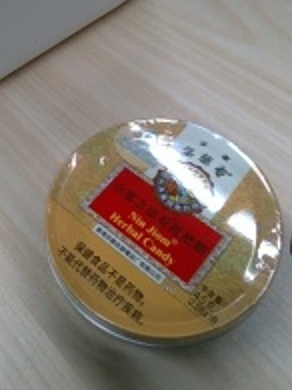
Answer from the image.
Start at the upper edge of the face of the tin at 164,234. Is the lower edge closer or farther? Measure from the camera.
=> Closer.
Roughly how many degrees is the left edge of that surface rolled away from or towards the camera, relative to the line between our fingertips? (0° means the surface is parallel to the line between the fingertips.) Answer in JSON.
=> {"direction": "away", "degrees": 5}
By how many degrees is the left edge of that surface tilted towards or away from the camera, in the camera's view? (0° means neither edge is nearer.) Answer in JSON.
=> {"direction": "towards", "degrees": 5}
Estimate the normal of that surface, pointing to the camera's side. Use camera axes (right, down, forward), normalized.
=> x=0.05, y=-0.45, z=-0.89
